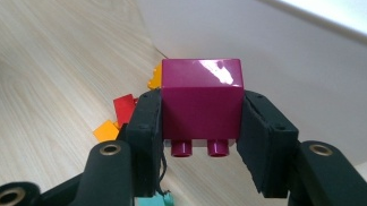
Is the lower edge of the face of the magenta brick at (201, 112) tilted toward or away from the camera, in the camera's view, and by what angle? away by 16 deg
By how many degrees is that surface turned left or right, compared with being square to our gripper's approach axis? left by 4 deg
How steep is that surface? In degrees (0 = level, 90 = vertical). 43 deg
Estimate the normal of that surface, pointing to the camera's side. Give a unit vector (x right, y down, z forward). x=-0.05, y=0.24, z=-0.97
